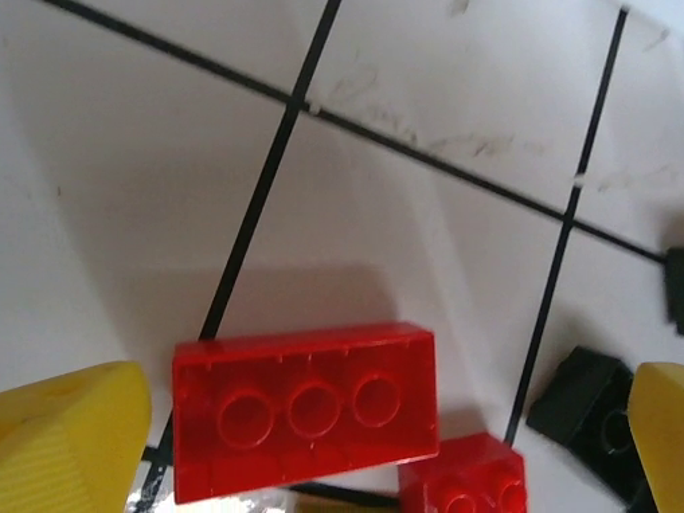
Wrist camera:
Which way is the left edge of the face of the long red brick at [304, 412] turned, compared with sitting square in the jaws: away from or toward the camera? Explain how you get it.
Normal (right, down, forward): (0.24, -0.02, -0.97)
Line between the fingertips: (1.00, 0.00, -0.08)
Result: Toward.
